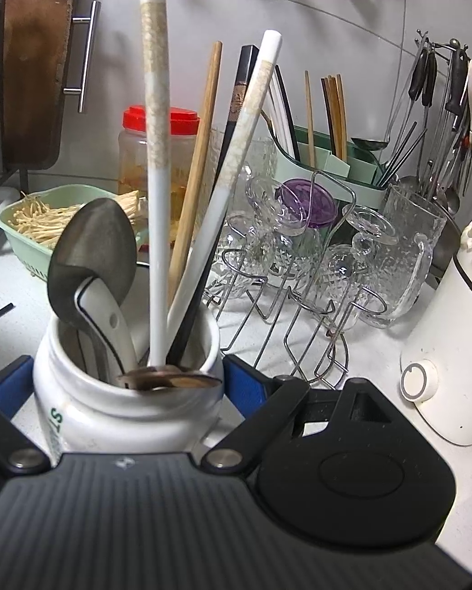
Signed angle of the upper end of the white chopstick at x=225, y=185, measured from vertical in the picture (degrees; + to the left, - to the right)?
-19
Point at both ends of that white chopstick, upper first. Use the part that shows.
x=272, y=29 and x=166, y=340
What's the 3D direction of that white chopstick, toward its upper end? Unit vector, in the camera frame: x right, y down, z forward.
x=0.38, y=-0.90, z=-0.19
